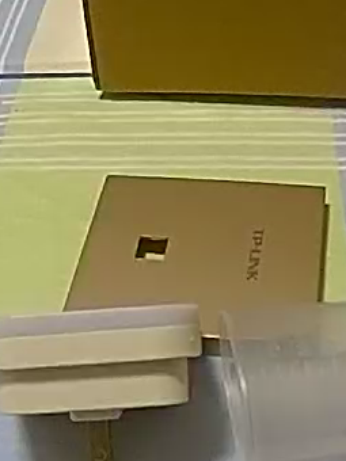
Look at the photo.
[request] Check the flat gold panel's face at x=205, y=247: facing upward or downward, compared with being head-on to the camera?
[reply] Up
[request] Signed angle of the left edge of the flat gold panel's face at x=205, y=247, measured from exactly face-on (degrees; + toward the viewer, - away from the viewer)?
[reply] -3
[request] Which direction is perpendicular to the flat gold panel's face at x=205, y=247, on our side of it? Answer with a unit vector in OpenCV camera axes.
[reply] (-0.06, -0.75, -0.66)
